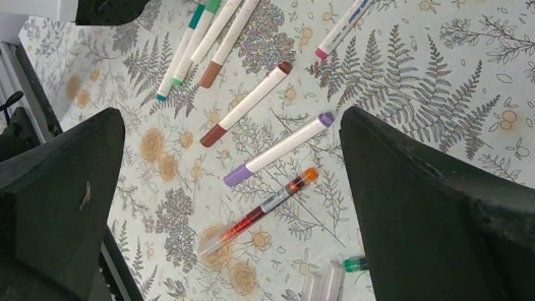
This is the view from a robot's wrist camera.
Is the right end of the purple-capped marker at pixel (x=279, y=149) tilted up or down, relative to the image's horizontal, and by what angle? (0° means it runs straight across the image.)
Up by 33°

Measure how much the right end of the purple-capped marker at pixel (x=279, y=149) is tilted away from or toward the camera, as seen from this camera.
Toward by 27°

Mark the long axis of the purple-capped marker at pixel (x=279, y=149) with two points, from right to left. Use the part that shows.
(x=333, y=115) and (x=225, y=184)

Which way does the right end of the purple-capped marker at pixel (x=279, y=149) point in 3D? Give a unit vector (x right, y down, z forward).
[0.74, -0.48, -0.47]

